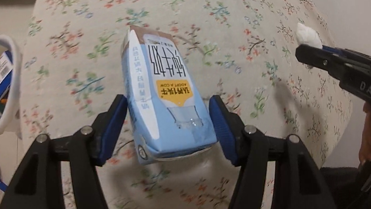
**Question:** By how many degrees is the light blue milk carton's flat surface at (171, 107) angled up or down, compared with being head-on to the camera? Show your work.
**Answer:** Normal (right, down, forward): [0.38, -0.45, -0.81]
Result: 27° up.

